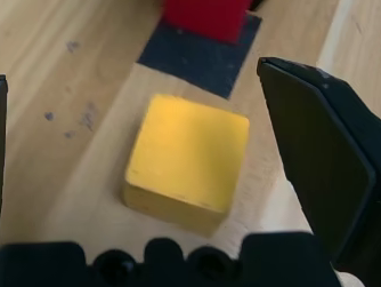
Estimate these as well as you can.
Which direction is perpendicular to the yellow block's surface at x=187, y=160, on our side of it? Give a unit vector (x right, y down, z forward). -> x=0.12, y=-0.36, z=-0.92
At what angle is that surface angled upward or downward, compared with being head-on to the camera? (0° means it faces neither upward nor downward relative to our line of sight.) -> 19 degrees upward.
